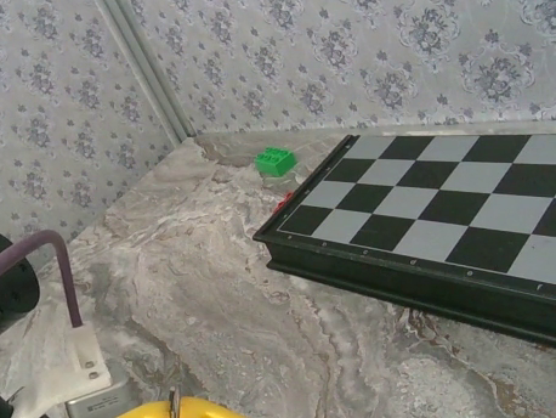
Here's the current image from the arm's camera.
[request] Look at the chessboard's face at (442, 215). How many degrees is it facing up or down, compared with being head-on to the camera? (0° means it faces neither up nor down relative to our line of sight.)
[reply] 51 degrees up.
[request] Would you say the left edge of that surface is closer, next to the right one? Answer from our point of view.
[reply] Nope.
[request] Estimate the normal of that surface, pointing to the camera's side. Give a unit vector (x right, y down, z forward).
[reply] (-0.35, -0.77, -0.53)
